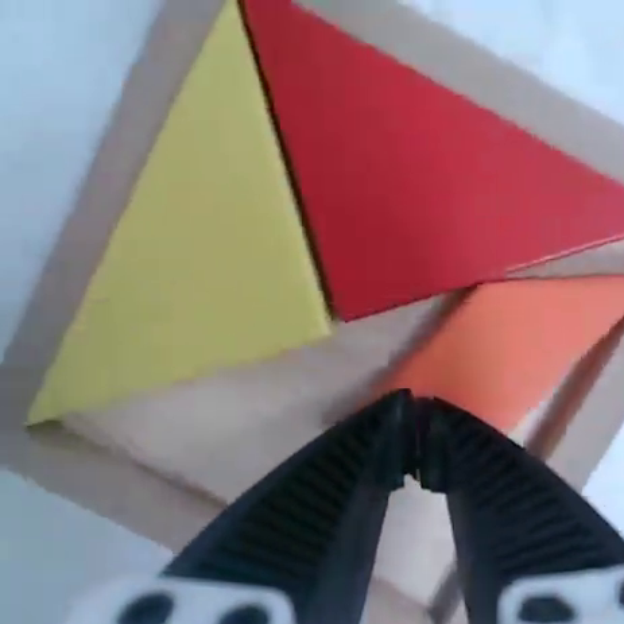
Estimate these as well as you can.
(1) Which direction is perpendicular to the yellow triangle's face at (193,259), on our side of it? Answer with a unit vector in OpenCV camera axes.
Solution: (-0.24, 0.14, -0.96)
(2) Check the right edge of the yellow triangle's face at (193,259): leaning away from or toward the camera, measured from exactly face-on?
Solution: Toward
